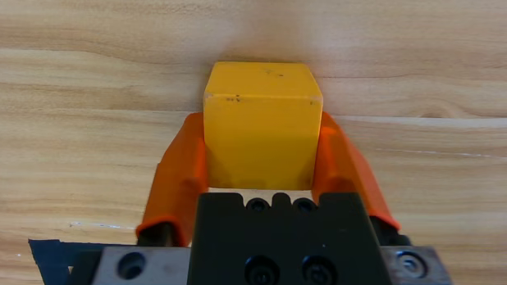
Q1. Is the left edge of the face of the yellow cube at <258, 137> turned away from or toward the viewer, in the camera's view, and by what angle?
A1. toward by 2 degrees

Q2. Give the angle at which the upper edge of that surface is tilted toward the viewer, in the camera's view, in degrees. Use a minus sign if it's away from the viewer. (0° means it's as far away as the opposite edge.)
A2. 29

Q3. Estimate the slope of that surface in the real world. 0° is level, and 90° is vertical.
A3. 3 degrees

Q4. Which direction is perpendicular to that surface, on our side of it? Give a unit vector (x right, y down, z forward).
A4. (0.01, 0.50, -0.87)

